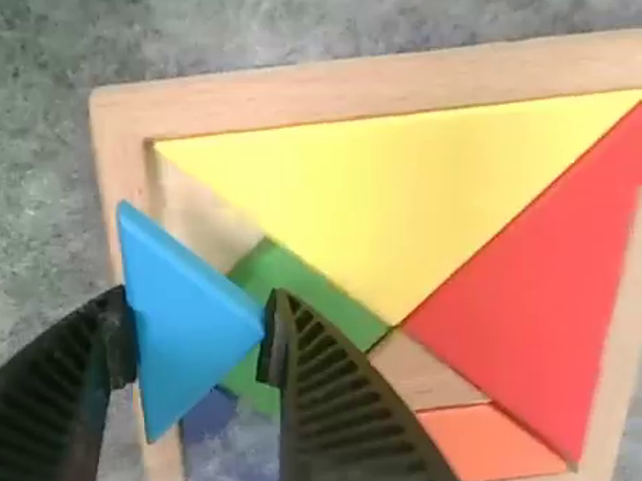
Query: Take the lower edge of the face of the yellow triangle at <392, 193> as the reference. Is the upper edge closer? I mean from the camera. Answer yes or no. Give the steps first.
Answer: Normal (right, down, forward): [0.27, 0.44, -0.85]
Result: yes
